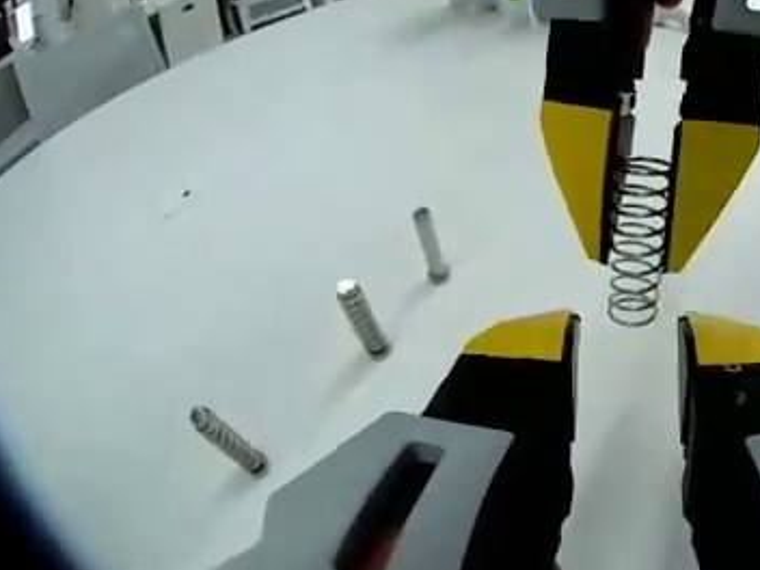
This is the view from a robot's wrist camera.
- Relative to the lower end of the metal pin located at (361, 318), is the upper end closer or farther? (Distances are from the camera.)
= Closer.
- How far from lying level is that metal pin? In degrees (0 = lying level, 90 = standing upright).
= 88 deg.
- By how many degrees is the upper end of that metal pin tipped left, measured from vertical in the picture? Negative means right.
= 27
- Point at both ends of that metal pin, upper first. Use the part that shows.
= (343, 281) and (381, 355)
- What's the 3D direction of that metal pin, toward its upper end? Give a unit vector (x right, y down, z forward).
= [-0.26, -0.68, -0.69]
